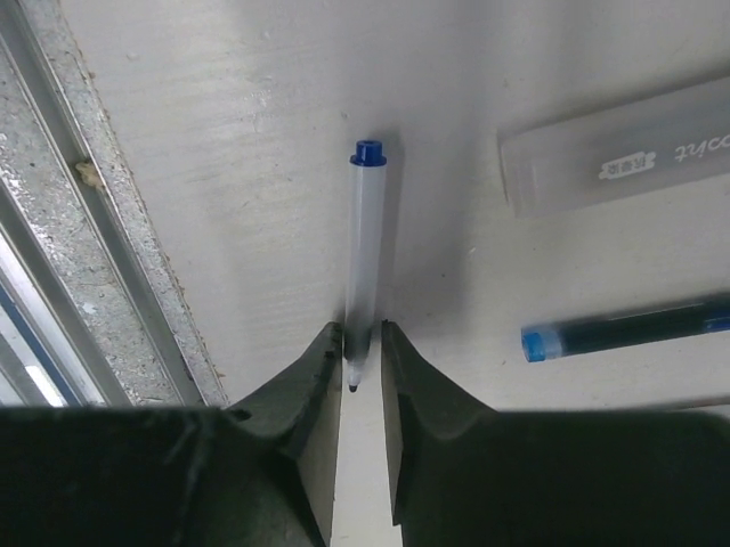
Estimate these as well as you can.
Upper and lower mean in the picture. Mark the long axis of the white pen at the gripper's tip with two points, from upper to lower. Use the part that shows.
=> (371, 140) and (355, 391)
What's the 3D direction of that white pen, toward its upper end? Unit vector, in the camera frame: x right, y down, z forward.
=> (0.06, -0.85, -0.52)
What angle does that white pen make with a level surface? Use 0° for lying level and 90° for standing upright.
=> 2°
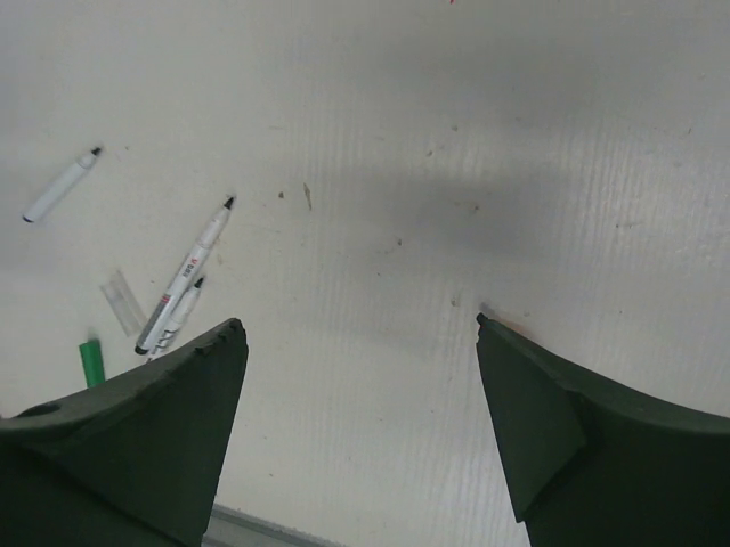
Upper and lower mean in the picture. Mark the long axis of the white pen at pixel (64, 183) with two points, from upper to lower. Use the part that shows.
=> (99, 147) and (27, 221)
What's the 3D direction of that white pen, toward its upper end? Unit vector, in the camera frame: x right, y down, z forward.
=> (0.80, -0.46, -0.39)
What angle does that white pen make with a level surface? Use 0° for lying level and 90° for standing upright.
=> 0°
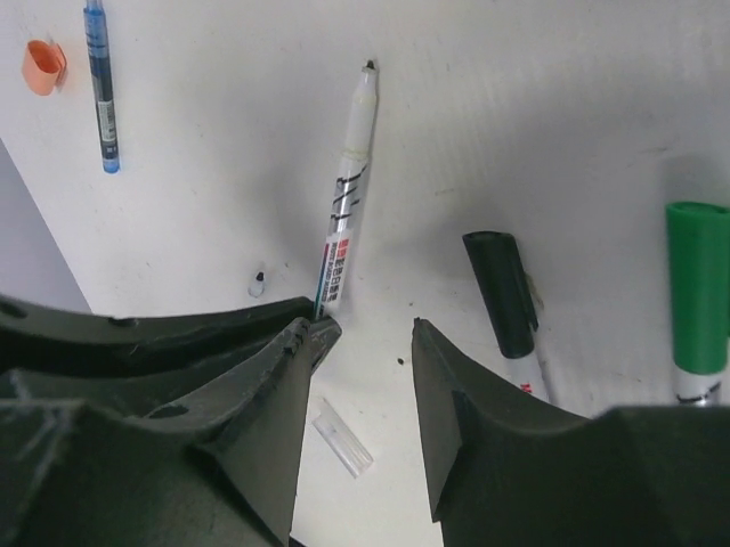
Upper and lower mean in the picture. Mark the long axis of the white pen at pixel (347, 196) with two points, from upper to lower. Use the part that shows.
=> (371, 61) and (324, 320)
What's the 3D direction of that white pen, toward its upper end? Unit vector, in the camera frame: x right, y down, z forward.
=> (0.19, -0.83, -0.53)
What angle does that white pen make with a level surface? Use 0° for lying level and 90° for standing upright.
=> 6°
